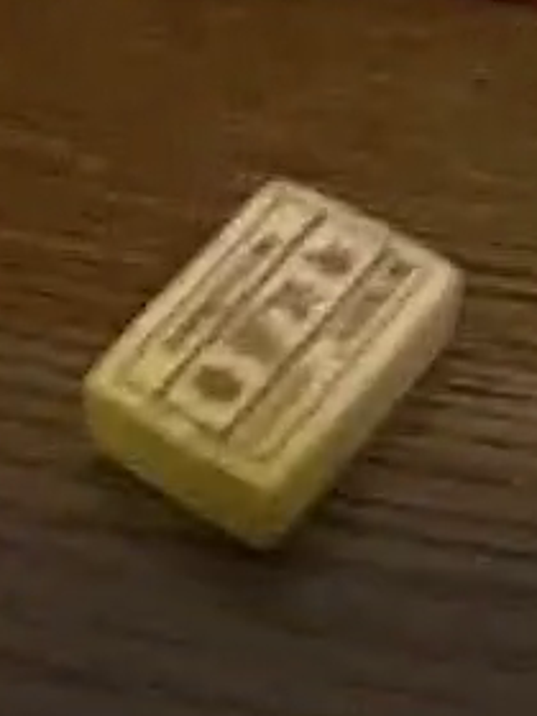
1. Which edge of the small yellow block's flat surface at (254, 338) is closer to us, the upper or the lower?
the lower edge
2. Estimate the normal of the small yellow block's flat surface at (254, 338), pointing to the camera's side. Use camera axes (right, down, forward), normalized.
[0.03, -0.57, -0.82]
